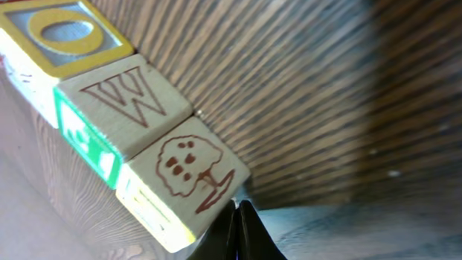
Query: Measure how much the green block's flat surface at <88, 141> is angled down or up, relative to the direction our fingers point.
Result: 11° down
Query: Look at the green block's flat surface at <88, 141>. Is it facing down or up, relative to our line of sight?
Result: Down
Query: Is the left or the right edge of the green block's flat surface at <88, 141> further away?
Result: Left
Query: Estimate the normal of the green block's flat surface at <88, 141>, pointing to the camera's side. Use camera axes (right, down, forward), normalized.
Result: [-0.54, 0.51, -0.67]
